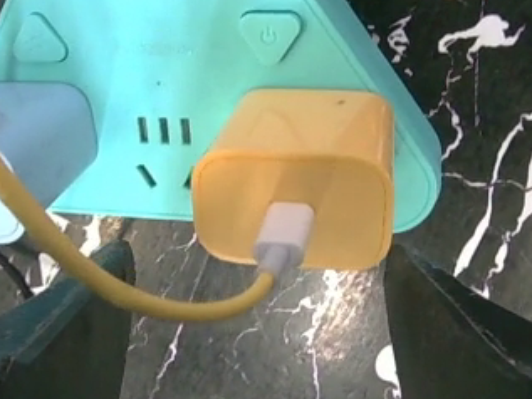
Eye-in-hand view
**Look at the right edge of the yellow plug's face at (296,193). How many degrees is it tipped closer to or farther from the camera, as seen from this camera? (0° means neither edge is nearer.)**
11 deg closer

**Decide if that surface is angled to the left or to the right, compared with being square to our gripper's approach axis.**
Left

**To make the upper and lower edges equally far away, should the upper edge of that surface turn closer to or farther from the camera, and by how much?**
Turn it 21 deg farther from the camera

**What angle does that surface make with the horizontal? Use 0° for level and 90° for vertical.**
7 deg

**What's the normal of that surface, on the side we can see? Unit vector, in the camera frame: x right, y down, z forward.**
x=-0.21, y=0.36, z=-0.91

